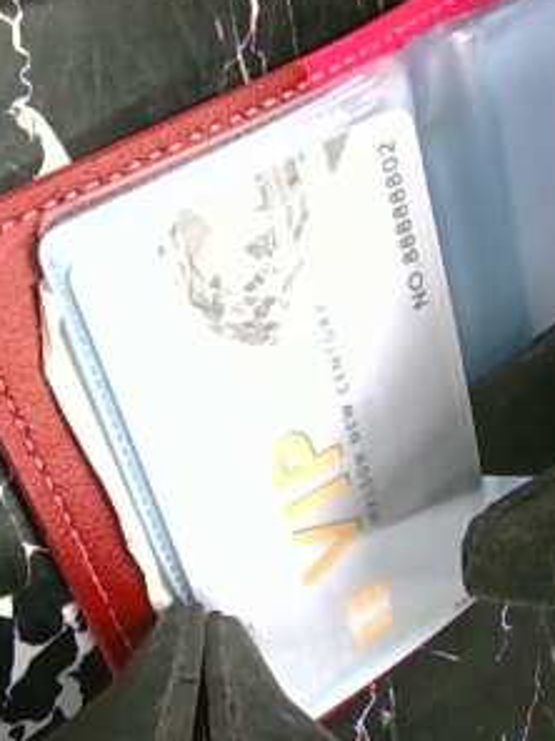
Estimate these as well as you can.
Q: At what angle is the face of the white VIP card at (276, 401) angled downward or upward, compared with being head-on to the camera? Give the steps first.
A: Normal (right, down, forward): (0.56, 0.17, -0.81)
Result: 14° down
